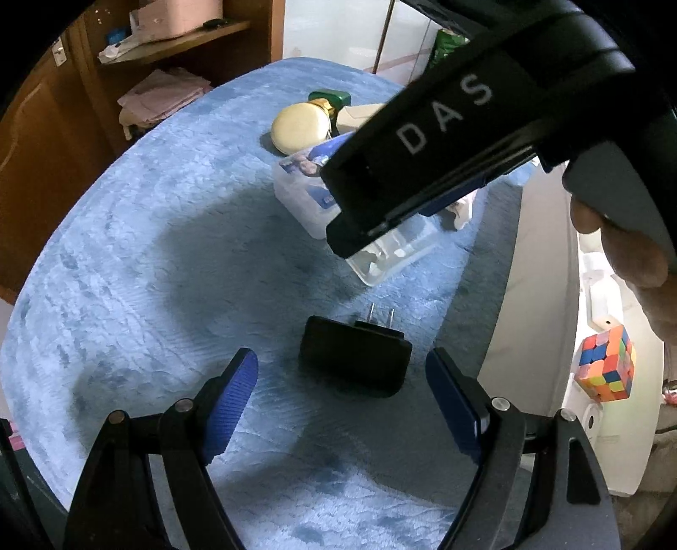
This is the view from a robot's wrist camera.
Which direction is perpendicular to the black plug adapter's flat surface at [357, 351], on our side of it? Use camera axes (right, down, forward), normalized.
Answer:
(0.03, -0.37, -0.93)
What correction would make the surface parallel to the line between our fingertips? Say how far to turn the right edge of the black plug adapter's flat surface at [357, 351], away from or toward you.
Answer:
turn it 1° toward me
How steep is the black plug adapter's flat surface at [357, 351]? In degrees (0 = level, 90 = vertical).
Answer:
6°
